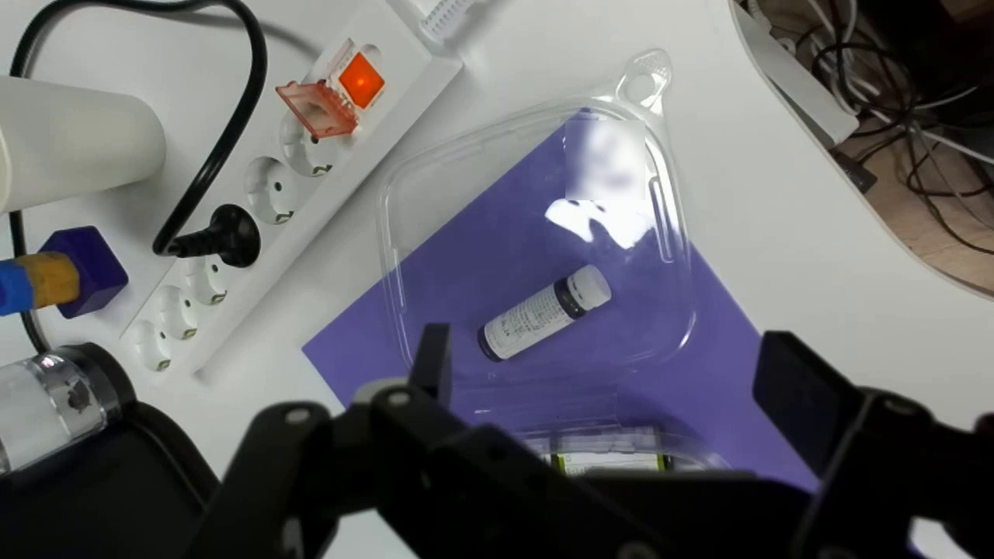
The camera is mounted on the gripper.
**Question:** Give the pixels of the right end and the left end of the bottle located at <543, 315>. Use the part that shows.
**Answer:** <604, 277> and <483, 352>

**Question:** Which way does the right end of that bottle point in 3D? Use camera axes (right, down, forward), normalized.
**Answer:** (0.76, -0.51, -0.40)

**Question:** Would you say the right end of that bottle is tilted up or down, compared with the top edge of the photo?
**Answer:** up

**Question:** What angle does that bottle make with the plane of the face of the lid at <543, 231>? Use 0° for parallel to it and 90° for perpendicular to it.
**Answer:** 2°

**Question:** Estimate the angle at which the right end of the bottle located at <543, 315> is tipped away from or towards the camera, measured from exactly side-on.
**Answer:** towards the camera by 22°

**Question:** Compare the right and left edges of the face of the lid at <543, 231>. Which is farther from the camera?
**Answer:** the left edge

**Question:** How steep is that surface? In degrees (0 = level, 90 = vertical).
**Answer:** 0°

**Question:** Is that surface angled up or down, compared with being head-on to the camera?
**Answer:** down

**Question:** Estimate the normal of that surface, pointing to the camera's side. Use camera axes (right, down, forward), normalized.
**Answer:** (-0.36, 0.25, -0.90)

